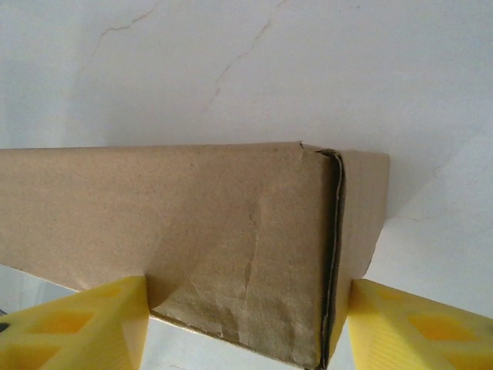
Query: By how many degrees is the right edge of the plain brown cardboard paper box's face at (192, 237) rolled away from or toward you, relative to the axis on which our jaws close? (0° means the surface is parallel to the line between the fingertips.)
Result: 29° toward
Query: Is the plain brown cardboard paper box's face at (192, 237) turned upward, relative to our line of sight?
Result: no
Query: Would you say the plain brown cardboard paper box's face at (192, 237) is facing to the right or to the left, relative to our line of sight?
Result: left
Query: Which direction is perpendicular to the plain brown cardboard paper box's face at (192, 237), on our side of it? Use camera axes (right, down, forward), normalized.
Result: (-0.49, 0.08, -0.87)
